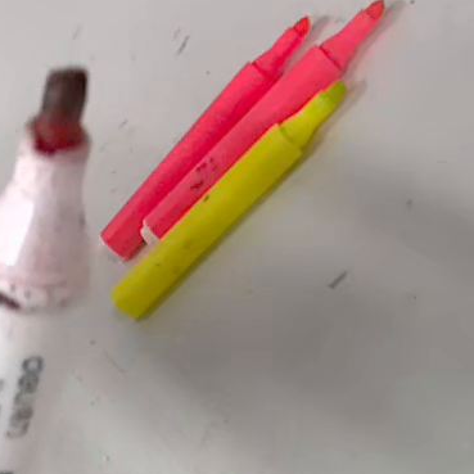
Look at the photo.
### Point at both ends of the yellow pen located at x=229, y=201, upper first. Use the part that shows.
x=345, y=83 and x=121, y=311

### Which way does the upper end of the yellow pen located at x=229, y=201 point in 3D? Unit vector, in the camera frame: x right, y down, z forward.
(0.71, -0.67, -0.21)

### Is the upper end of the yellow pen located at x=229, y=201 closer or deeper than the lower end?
closer

